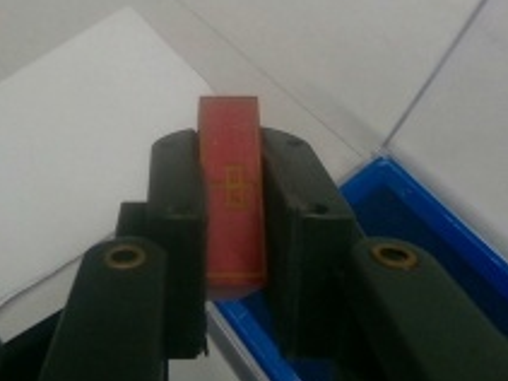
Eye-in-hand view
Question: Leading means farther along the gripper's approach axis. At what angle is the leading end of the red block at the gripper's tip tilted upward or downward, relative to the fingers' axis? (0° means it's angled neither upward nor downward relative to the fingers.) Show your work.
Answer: Ends: upper (x=229, y=96); lower (x=237, y=297)
Axis, lower to upper (right, down, forward): (-0.05, -0.93, 0.36)
Fingers: (-0.14, -0.39, 0.91)
Result: 46 deg upward

